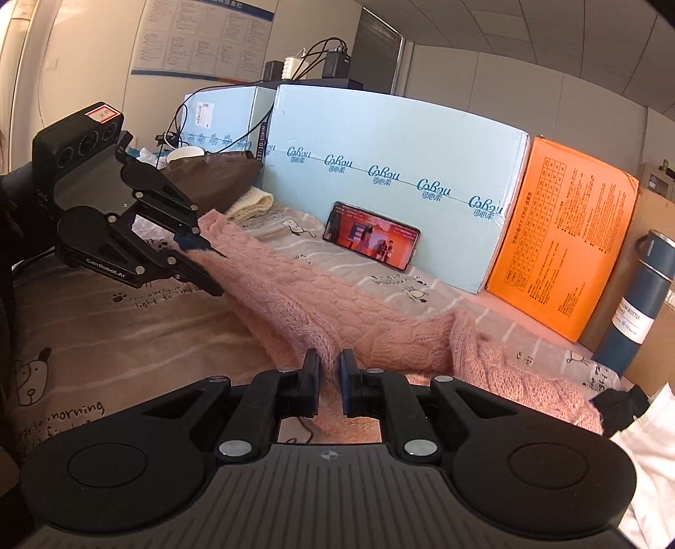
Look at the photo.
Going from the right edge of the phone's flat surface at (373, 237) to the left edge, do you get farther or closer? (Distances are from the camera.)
Farther.
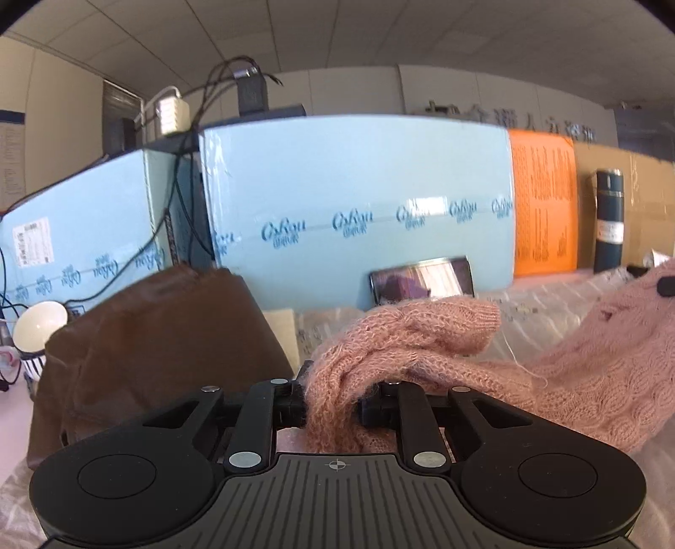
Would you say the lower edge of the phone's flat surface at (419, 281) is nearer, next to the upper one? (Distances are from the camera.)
Yes.
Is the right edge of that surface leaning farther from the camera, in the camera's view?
Yes.
